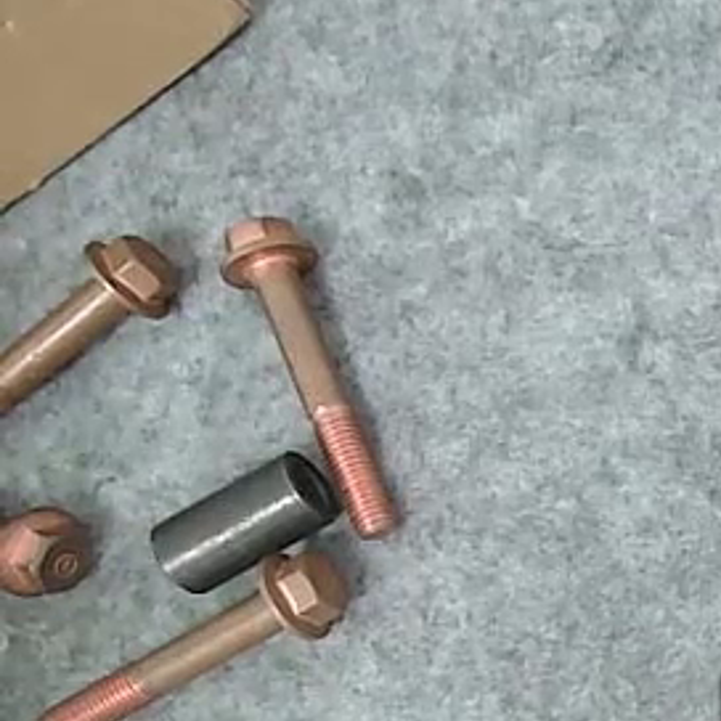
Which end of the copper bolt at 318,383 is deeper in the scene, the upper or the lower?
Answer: Upper.
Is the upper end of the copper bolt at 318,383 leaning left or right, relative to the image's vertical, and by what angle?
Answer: 22 deg left.
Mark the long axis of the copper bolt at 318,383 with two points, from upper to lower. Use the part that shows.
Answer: 250,218 and 380,536
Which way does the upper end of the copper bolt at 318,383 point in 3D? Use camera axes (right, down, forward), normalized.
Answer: [-0.31, -0.88, 0.36]
